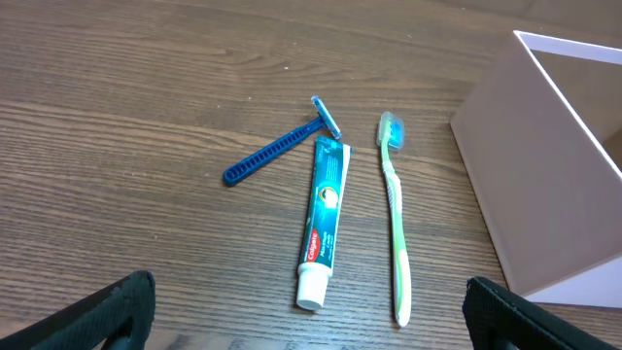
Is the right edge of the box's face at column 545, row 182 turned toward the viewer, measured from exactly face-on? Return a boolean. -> True
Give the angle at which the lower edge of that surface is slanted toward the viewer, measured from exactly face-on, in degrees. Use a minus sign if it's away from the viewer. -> 10
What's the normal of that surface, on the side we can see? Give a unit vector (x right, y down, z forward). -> (-0.99, -0.13, -0.11)
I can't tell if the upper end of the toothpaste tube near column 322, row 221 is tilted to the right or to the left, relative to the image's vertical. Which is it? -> Right
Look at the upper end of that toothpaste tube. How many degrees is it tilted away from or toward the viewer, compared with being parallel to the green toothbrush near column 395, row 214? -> Away by 3°
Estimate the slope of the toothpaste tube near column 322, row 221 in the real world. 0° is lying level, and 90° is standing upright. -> 3°
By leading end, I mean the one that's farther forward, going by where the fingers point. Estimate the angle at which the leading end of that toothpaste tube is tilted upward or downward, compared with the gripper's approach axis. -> Up by 22°
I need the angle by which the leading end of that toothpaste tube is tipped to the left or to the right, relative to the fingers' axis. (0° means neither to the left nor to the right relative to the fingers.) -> Right by 8°
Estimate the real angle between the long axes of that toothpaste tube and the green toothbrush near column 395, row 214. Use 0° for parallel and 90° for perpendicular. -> 5°
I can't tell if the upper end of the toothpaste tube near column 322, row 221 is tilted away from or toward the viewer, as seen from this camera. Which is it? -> Away
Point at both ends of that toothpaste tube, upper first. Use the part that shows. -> column 334, row 138 and column 309, row 309
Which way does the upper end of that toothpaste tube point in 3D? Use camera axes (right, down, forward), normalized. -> (0.14, -0.74, 0.66)
